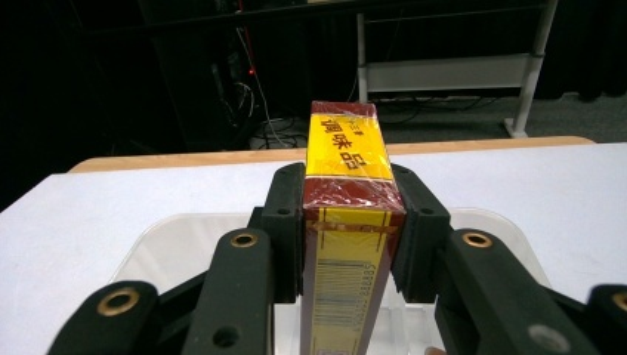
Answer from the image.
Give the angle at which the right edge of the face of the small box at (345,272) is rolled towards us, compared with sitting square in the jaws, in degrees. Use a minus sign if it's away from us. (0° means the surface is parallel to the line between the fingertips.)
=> 2
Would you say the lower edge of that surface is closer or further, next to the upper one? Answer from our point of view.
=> Further
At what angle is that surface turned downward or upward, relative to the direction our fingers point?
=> Downward by 16 deg
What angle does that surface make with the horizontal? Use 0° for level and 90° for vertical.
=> 88 deg
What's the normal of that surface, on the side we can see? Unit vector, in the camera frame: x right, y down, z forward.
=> x=-0.03, y=0.56, z=-0.83
